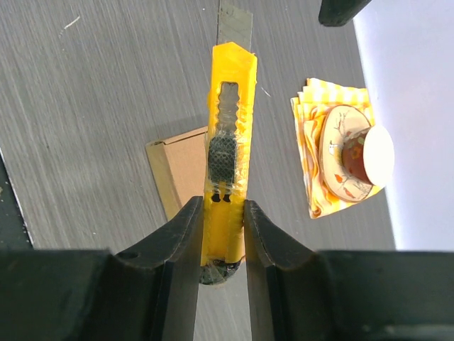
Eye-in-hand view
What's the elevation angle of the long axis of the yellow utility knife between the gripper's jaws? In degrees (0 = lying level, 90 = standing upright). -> 11°
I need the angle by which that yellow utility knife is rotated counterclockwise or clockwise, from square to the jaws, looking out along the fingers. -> clockwise by 4°
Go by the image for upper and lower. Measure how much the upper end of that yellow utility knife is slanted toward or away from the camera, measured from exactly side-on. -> toward the camera by 5°
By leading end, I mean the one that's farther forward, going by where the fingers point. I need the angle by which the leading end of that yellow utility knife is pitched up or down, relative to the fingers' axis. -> up by 48°
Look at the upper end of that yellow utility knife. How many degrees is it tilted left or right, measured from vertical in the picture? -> right by 3°
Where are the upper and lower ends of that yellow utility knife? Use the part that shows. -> [237, 1] and [221, 284]
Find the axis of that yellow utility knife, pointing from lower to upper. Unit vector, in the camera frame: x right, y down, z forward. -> (0.06, -0.99, -0.15)
